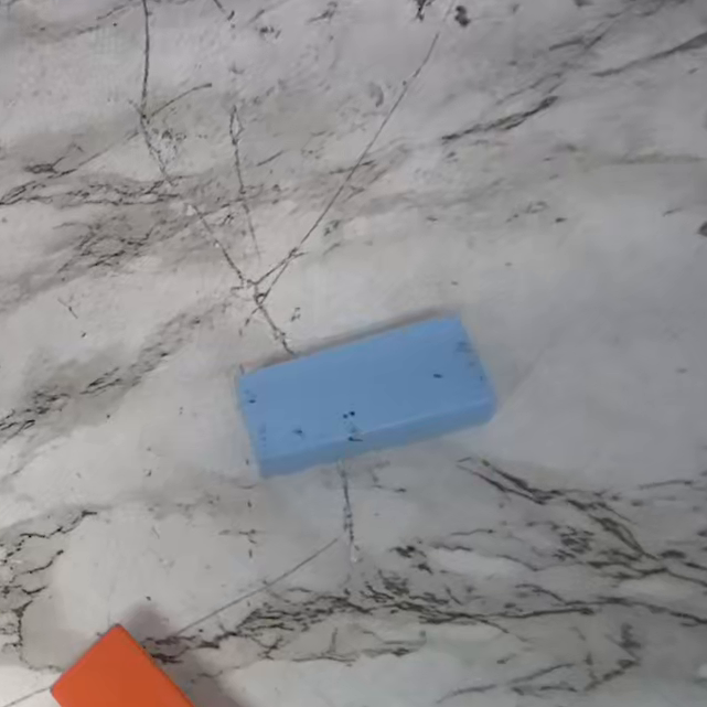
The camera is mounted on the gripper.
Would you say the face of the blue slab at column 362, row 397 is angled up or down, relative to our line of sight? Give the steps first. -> Normal (right, down, forward): (0.00, -0.47, -0.88)
Result: up
